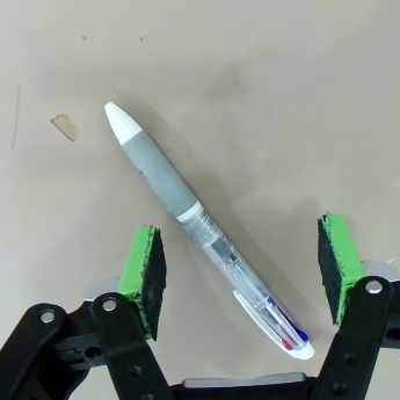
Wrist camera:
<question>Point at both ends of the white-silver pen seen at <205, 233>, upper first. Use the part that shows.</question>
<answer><109, 102> and <307, 359></answer>
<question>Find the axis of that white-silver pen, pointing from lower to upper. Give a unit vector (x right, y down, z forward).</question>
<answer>x=-0.58, y=-0.78, z=-0.23</answer>
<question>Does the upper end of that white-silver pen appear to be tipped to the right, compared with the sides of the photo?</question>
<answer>No.</answer>
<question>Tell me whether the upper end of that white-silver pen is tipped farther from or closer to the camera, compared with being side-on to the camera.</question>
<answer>Closer.</answer>
